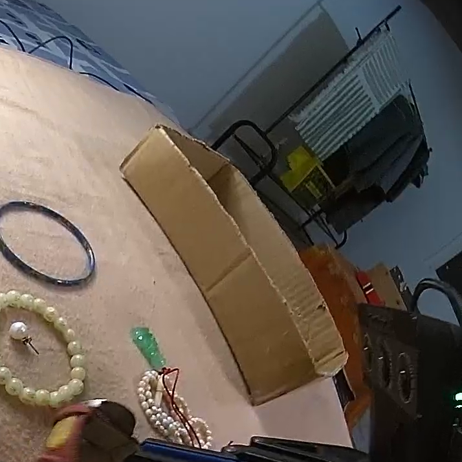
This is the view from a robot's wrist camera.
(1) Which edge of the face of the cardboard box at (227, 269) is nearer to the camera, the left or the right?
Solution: The right edge.
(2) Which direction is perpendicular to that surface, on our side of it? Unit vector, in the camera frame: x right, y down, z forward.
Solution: (-0.48, -0.03, -0.88)
